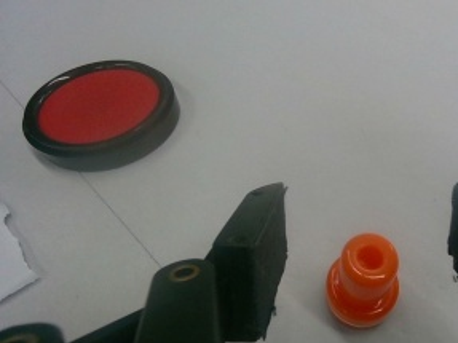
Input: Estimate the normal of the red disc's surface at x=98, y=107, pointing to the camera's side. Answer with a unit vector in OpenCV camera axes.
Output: [-0.20, -0.61, -0.77]
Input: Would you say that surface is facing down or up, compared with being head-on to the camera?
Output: Up
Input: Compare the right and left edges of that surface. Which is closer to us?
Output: Right
